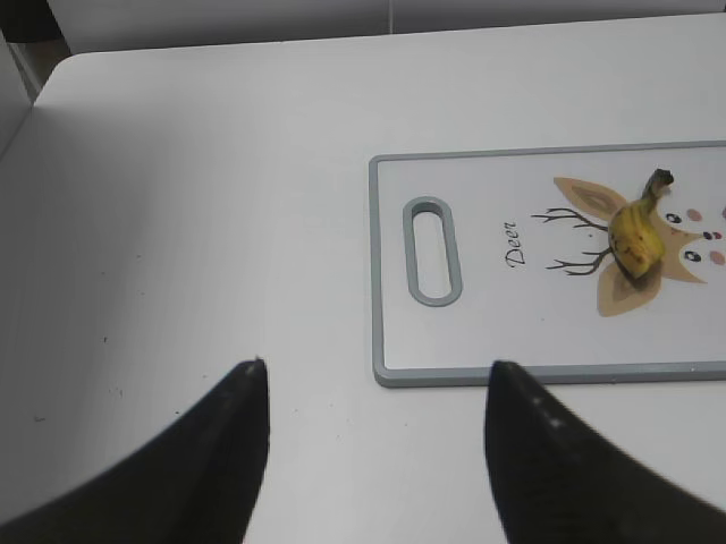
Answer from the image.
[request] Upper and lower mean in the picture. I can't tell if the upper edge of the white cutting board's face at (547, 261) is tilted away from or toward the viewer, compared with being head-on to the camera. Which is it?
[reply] Away from the viewer.
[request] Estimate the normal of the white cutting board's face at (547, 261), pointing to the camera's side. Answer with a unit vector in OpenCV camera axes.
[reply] [-0.06, -0.60, -0.80]
